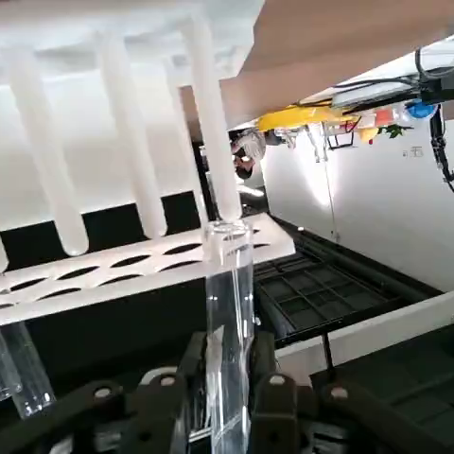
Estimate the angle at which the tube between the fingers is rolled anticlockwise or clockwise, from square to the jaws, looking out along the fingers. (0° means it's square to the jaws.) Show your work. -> Ends: upper x=230, y=220; lower x=226, y=453
Axis, lower to upper (right, down, forward): [0.01, -1.00, -0.06]
Fingers: [0.09, -0.11, 0.99]
Result: Clockwise by 1 deg.
